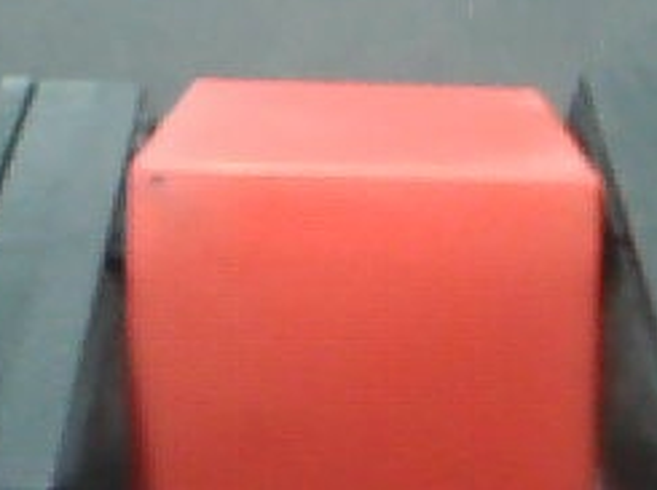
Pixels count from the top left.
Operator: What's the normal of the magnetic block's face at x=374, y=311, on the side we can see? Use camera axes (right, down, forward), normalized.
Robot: [-0.03, 0.36, -0.93]
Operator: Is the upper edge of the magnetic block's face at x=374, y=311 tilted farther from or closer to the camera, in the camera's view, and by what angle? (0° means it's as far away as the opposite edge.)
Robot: 24 degrees closer to the camera
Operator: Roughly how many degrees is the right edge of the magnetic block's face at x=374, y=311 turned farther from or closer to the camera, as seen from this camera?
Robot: 0 degrees
